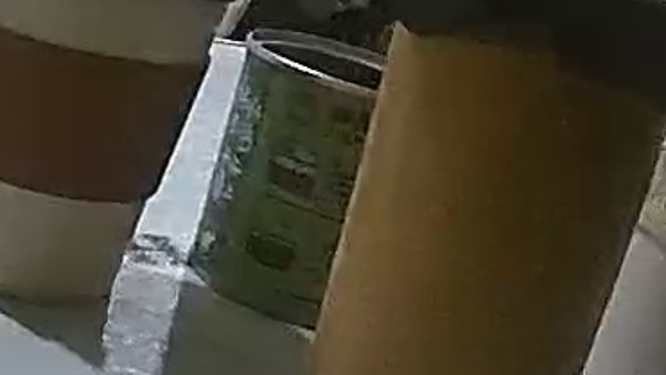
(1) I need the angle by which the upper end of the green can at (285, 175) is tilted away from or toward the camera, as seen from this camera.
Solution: Toward by 12°
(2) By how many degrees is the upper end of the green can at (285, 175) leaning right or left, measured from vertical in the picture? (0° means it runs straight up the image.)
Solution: Right by 13°
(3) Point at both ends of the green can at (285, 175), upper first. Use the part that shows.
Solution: (316, 37) and (253, 313)
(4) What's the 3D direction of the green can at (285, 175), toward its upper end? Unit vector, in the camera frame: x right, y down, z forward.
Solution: x=0.24, y=-0.95, z=-0.20
